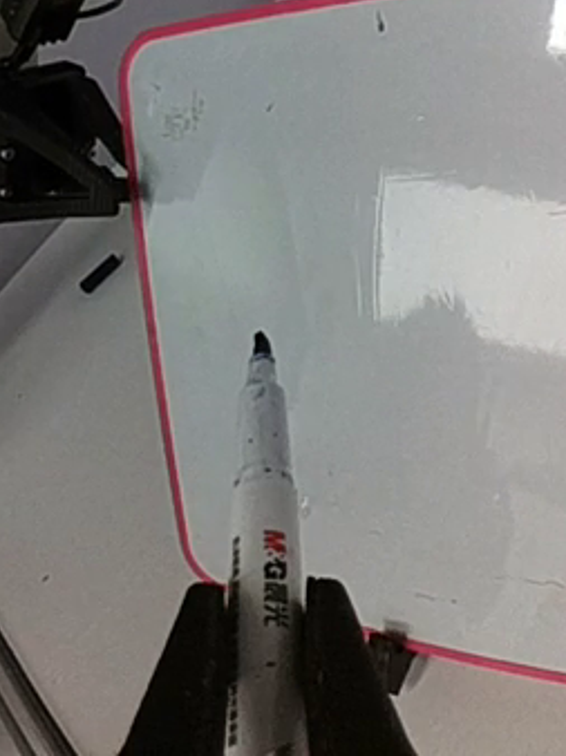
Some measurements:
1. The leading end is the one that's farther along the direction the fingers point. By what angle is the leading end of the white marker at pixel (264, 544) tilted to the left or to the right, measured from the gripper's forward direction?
0 degrees
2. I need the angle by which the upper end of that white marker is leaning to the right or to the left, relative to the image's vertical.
0 degrees
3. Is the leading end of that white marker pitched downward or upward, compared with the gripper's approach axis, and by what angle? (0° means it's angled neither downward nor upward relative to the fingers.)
up by 1 degree
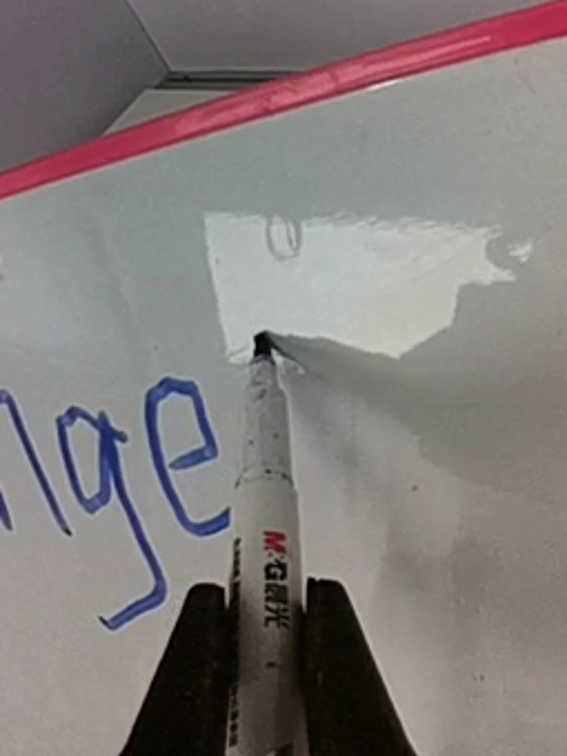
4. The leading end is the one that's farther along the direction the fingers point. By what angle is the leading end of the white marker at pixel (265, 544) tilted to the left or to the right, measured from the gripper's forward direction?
left by 1 degree
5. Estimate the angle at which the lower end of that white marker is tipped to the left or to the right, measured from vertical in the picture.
right by 1 degree
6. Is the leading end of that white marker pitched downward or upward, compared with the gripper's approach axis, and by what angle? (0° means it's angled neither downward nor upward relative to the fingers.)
down by 7 degrees
